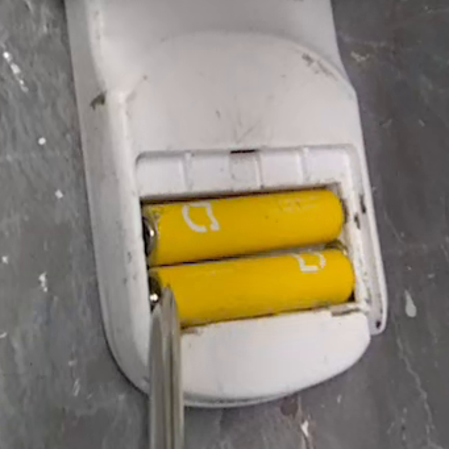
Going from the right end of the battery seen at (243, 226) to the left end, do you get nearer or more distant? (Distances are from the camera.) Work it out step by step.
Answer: Ends: left (143, 238); right (344, 214)
Axis, right to left (right, down, forward): (-0.92, 0.10, -0.39)
Result: nearer
